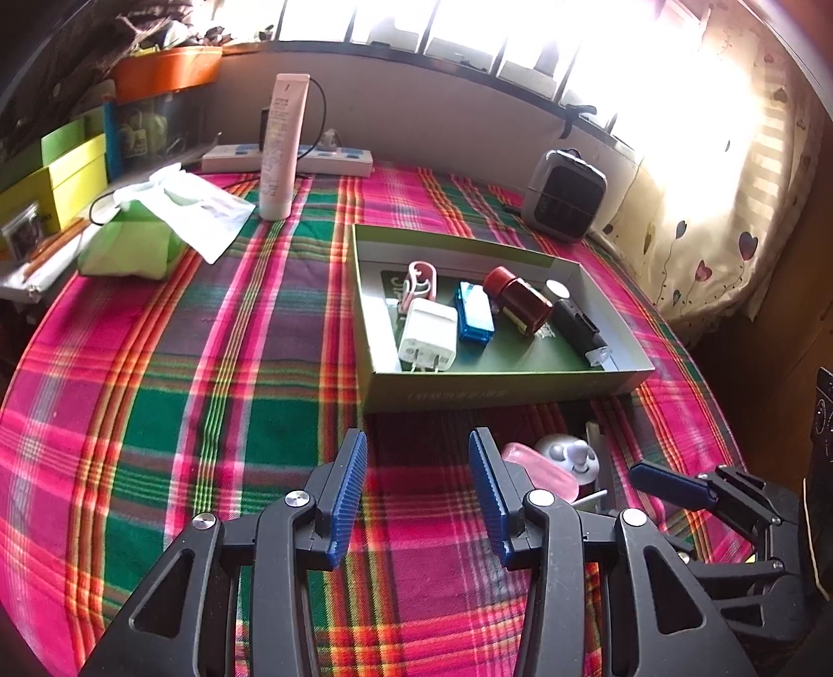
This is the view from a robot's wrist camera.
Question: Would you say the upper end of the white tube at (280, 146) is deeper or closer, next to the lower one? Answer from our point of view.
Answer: Closer

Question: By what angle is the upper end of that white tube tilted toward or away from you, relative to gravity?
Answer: Away by 4°

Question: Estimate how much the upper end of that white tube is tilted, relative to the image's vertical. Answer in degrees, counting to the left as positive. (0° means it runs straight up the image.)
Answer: -8

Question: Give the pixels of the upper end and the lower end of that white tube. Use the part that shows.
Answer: (294, 73) and (273, 220)

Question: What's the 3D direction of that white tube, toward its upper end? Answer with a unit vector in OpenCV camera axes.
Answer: x=0.27, y=-0.73, z=-0.63

